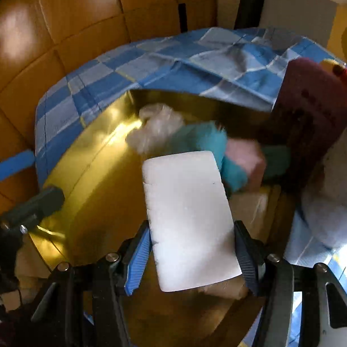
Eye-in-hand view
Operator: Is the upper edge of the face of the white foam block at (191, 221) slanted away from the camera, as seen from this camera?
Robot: Yes
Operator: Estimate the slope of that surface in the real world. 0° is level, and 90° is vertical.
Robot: 10 degrees
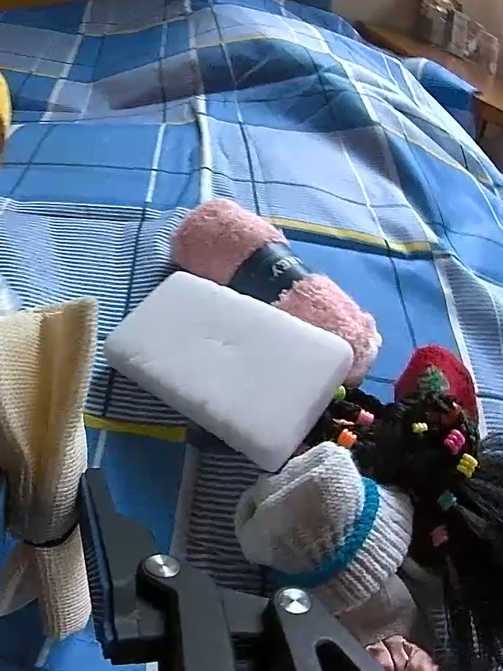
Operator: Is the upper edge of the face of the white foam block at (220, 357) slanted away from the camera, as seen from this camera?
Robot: Yes
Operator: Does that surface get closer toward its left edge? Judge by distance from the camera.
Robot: No
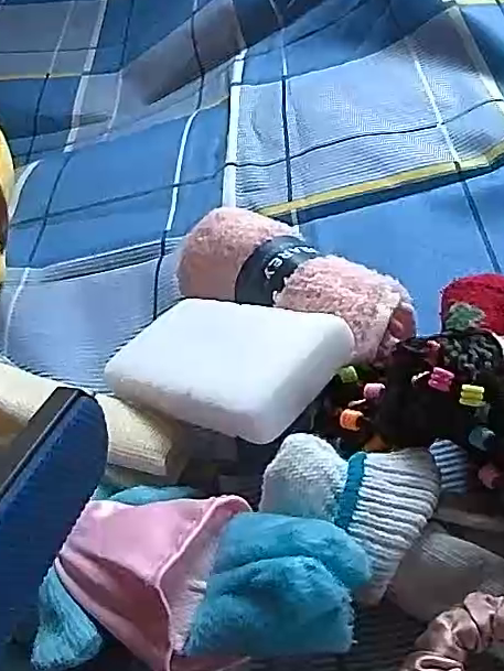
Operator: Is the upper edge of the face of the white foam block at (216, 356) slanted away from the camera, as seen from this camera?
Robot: Yes
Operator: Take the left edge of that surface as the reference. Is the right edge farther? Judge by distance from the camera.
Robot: No
